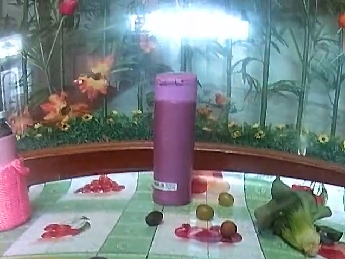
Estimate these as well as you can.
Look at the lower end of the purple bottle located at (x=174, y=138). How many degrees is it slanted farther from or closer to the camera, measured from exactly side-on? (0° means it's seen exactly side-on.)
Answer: 8 degrees farther
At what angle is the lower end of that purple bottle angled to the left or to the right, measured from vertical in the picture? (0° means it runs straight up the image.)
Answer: 2 degrees left
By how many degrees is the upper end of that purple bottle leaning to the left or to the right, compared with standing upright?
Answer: 0 degrees
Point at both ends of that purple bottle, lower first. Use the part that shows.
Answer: (x=172, y=205) and (x=177, y=72)
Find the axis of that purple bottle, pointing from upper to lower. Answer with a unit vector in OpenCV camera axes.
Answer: (-0.03, 0.99, 0.10)
